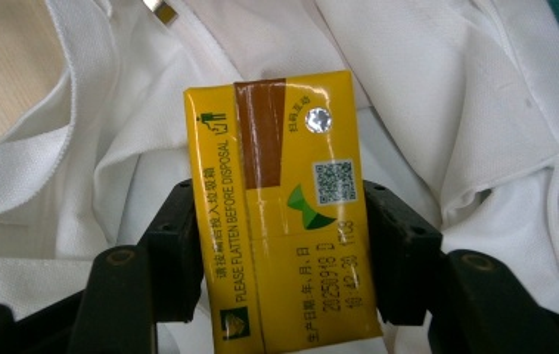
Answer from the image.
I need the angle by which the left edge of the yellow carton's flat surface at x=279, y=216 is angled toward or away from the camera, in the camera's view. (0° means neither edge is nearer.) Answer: 7 deg toward the camera
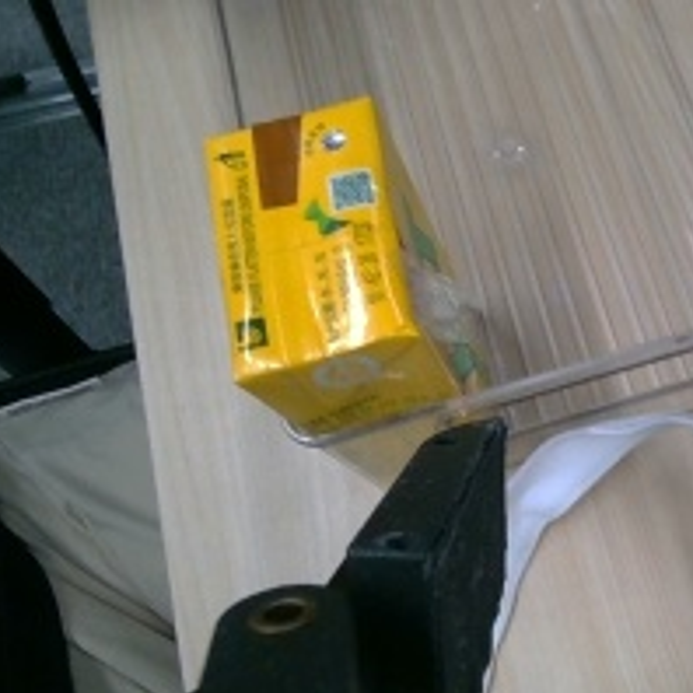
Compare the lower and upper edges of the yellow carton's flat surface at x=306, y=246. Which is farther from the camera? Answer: the upper edge
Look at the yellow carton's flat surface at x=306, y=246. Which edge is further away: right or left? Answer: the left edge
